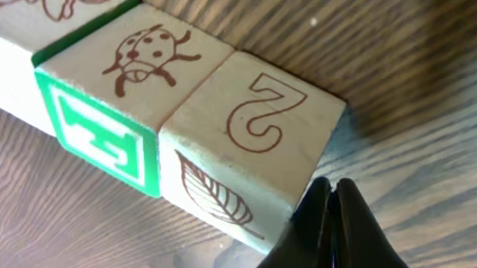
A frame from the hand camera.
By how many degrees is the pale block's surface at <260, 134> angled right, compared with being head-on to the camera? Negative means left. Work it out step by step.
Normal (right, down, forward): [0.04, -0.53, -0.85]
Result: 6
